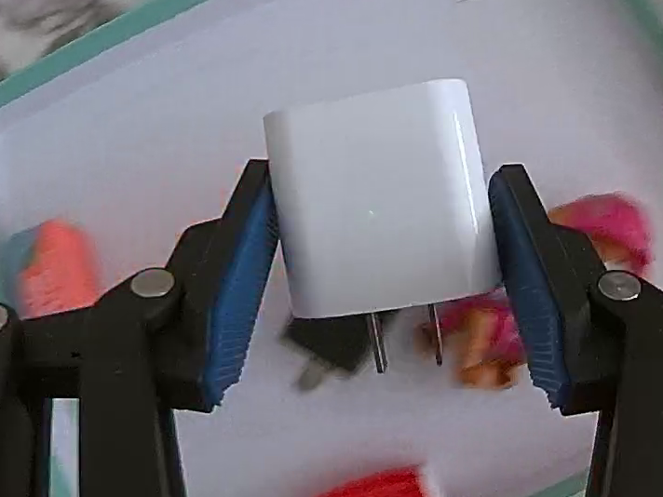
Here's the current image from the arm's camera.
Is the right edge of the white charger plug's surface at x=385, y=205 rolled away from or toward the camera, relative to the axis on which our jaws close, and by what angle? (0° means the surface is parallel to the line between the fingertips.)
3° toward
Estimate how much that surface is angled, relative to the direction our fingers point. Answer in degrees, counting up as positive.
27
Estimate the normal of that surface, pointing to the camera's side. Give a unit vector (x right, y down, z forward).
x=-0.13, y=0.17, z=-0.98
